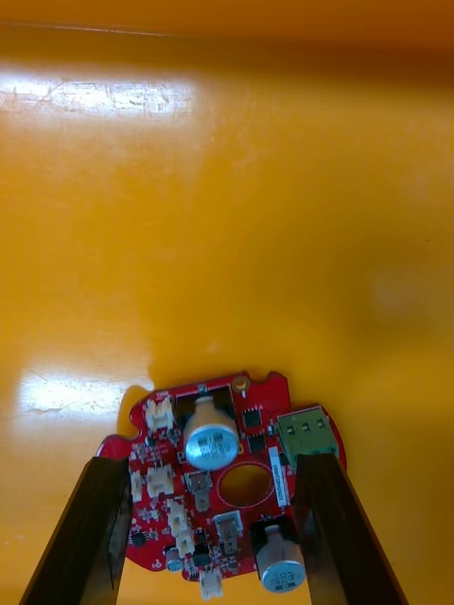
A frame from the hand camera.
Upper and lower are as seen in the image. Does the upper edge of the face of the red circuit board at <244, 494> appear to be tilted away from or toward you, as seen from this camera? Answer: toward
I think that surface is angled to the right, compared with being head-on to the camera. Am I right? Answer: yes
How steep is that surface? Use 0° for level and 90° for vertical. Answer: 8 degrees
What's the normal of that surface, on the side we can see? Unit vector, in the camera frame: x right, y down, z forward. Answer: [0.08, 0.29, -0.95]
